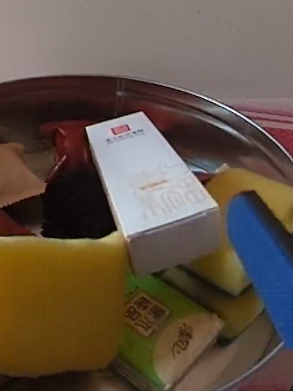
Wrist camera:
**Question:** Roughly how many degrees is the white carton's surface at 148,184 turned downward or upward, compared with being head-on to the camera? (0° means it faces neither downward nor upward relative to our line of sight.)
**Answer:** 56° up.

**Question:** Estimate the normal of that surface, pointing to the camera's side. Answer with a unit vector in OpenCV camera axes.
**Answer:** (-0.18, -0.80, -0.58)

